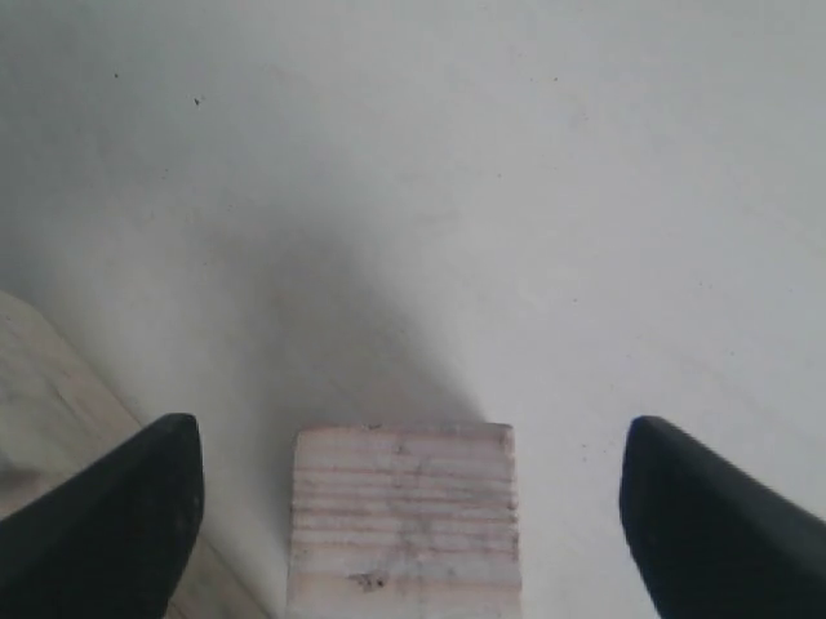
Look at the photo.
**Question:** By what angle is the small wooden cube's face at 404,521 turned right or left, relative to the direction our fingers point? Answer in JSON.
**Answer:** {"direction": "left", "degrees": 8}

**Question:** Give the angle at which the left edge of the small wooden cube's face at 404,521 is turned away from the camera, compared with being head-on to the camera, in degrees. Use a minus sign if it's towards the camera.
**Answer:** 6

